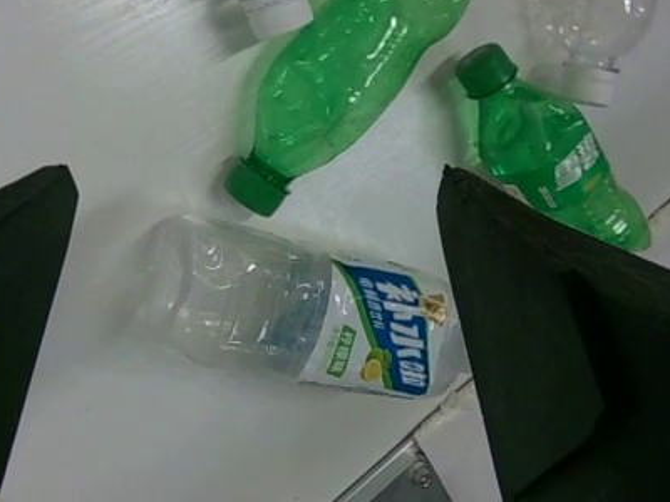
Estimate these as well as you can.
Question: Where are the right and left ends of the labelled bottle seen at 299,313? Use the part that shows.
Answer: 467,363 and 139,265

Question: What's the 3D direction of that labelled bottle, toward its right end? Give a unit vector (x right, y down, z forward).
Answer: [0.87, 0.28, 0.40]

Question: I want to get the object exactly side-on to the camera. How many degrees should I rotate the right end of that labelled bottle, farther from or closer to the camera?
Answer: turn it 24 degrees closer to the camera

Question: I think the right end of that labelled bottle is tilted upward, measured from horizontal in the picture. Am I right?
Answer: no

